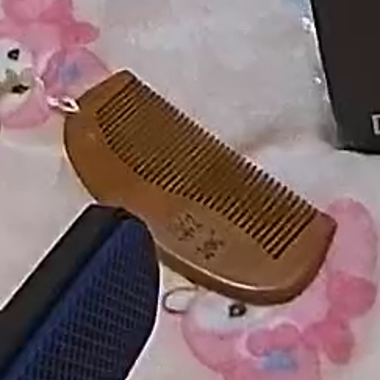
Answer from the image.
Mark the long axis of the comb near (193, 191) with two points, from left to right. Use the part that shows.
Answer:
(83, 92) and (307, 286)
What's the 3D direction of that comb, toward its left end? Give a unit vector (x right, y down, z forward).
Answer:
(-0.65, -0.55, 0.52)
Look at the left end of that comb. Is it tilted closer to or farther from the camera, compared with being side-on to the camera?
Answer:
Farther
